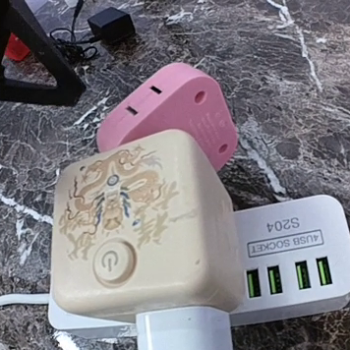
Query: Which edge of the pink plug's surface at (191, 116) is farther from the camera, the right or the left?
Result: right
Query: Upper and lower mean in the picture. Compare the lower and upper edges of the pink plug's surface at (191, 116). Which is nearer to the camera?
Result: upper
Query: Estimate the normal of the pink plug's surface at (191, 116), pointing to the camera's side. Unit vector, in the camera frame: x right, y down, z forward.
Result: x=0.60, y=0.54, z=-0.59
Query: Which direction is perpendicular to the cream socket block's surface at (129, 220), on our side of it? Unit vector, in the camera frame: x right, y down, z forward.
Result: x=-0.37, y=-0.45, z=-0.81
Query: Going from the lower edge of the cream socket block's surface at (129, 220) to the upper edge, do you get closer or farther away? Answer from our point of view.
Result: farther away
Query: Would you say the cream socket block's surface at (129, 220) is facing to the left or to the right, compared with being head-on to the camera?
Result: left
